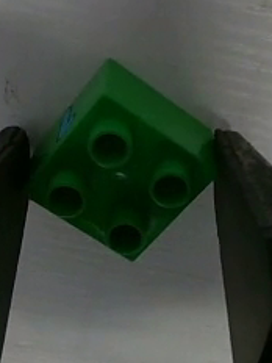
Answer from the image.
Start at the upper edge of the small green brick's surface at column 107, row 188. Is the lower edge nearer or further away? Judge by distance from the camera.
further away
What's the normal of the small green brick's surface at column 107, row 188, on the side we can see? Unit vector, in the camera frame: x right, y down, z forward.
x=-0.03, y=0.54, z=-0.84
